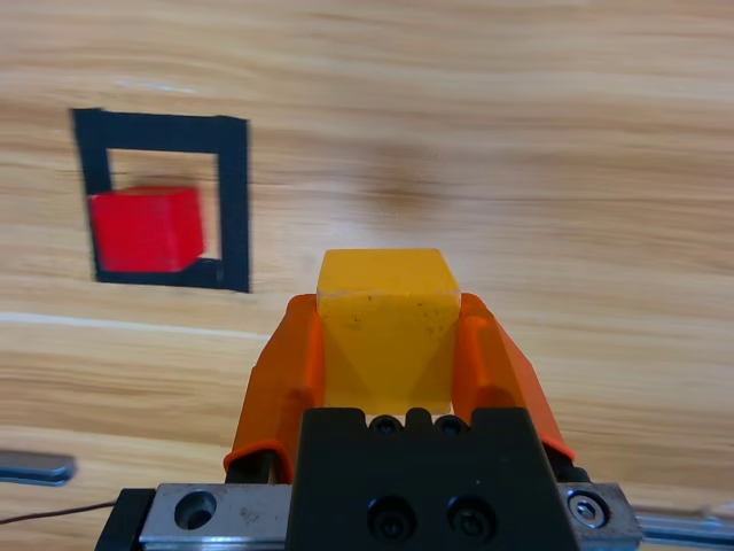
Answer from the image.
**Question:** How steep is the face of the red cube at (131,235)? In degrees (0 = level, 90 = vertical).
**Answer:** 1°

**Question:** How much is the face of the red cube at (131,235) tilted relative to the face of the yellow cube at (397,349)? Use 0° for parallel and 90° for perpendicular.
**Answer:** 4°

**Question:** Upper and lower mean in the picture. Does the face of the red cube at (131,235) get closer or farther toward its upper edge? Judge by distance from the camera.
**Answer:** closer

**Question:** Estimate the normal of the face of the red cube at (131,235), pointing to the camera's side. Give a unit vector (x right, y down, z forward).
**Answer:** x=-0.04, y=0.32, z=-0.95

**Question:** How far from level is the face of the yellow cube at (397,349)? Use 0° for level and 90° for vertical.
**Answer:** 5°

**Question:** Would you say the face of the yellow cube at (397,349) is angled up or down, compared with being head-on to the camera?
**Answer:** down

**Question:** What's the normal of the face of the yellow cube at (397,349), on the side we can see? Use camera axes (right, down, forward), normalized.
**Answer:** x=-0.02, y=0.39, z=-0.92

